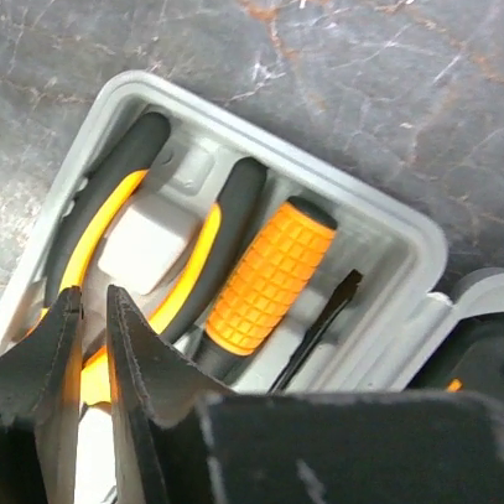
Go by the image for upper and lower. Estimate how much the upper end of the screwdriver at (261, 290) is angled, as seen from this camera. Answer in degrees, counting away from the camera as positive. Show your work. Ends: upper (314, 203); lower (209, 375)
Axis, lower to upper (right, down, forward): [0.48, -0.85, -0.21]
Result: -16
